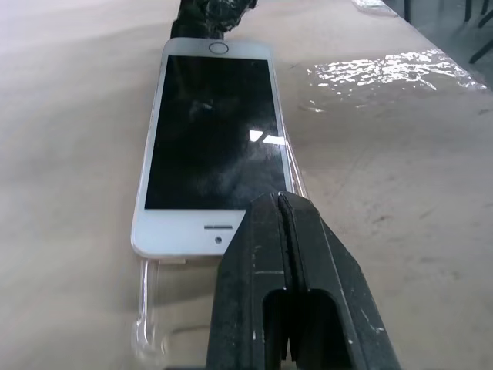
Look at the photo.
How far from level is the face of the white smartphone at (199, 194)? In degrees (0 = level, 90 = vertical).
8°
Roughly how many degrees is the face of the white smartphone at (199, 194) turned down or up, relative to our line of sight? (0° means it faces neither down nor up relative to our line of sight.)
33° up
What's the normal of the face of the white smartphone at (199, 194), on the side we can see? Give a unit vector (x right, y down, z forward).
[0.04, -0.57, -0.82]
